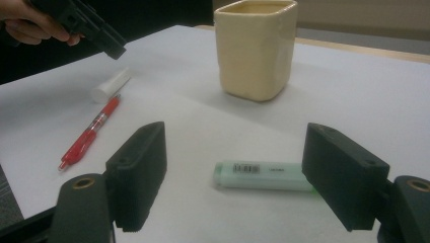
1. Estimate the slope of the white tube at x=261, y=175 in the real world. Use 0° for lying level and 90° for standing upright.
2 deg
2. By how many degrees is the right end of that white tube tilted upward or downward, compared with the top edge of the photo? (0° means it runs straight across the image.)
1 deg down
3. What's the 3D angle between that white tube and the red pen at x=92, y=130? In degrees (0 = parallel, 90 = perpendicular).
87 deg
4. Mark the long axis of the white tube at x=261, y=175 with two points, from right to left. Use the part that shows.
x=312, y=176 and x=214, y=174
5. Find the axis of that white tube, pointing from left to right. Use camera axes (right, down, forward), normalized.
[0.99, -0.02, -0.17]
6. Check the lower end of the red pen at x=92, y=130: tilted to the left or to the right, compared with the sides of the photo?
Left
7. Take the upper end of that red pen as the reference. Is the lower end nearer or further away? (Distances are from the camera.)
Nearer
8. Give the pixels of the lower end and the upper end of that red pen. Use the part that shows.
x=62, y=171 and x=119, y=94
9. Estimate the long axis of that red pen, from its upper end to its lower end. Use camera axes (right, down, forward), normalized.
[-0.07, 0.63, -0.78]
